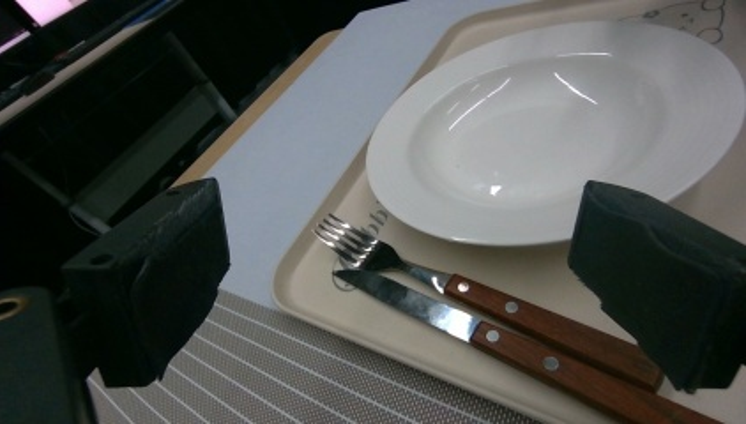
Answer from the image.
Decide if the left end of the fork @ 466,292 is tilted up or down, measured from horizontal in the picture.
up

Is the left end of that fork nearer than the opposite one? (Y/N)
N

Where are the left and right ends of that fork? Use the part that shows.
315,227 and 662,376

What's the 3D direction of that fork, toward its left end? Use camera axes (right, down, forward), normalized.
x=-0.68, y=-0.22, z=0.70

